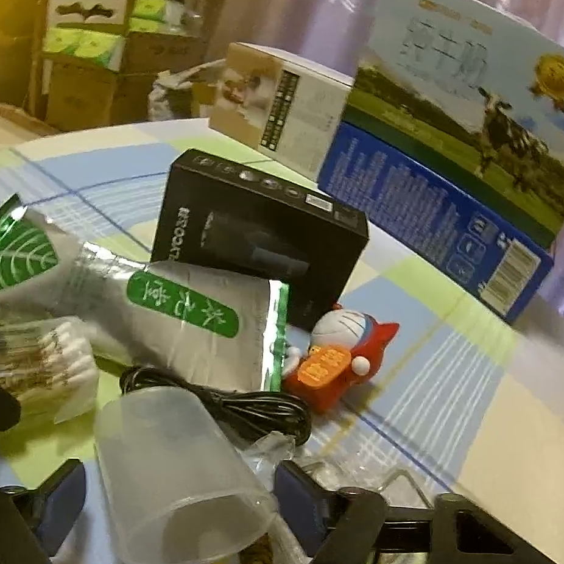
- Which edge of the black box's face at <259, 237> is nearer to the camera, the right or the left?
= Right.
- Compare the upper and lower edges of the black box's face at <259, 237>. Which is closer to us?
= Upper.
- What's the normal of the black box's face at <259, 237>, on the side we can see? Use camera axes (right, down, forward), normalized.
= x=-0.12, y=0.41, z=-0.90
